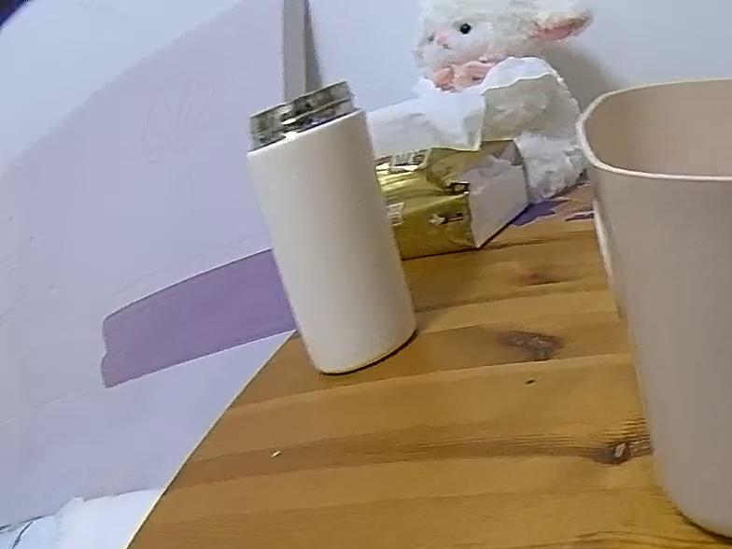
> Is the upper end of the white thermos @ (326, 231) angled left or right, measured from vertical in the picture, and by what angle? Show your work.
Ends: upper (291, 97); lower (370, 365)
Result: Left by 16°
